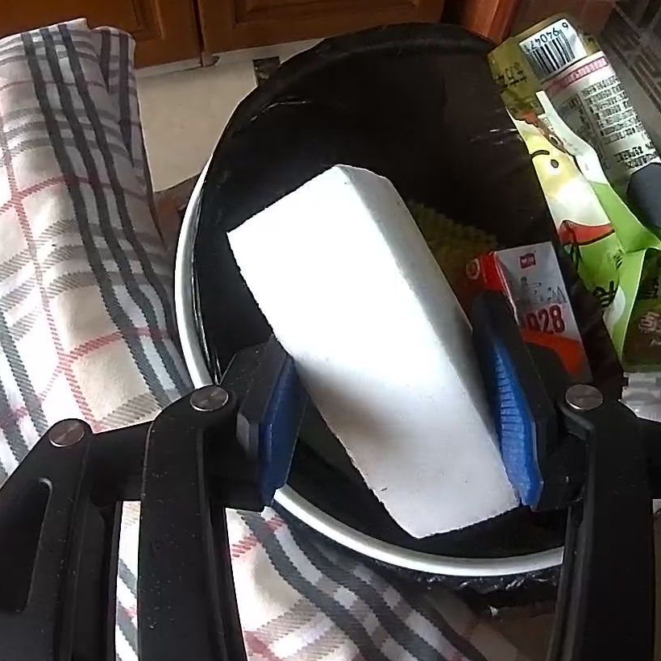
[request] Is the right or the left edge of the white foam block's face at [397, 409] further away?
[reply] Left
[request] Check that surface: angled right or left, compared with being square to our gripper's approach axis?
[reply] Left
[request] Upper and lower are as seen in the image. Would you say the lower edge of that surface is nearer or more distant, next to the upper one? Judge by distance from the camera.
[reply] More distant
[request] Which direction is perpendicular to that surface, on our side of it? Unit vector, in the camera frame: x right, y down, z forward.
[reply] [-0.35, 0.32, -0.88]
